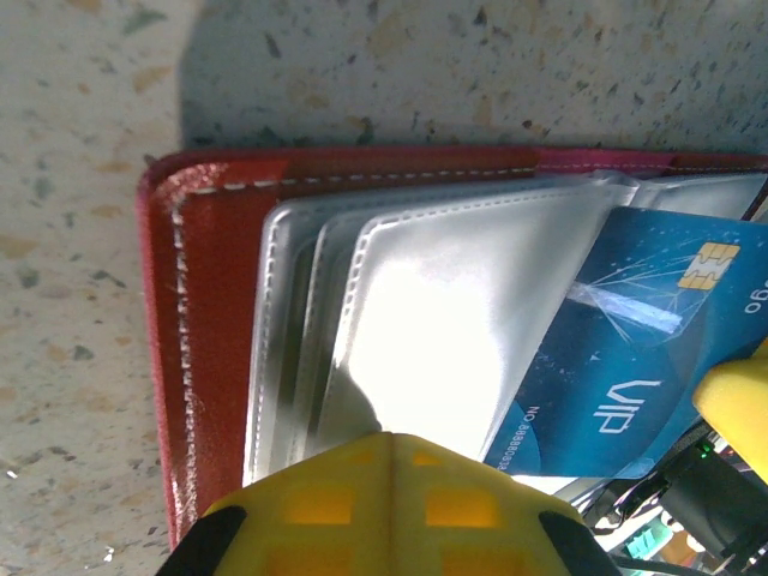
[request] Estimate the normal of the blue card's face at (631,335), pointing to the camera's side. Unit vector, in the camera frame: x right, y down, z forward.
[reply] [0.07, 0.58, -0.81]
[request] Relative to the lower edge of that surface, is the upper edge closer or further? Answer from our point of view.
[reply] closer
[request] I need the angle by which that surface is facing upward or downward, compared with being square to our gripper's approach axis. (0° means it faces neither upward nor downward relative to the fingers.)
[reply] downward by 8°
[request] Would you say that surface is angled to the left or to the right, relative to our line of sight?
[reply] to the right
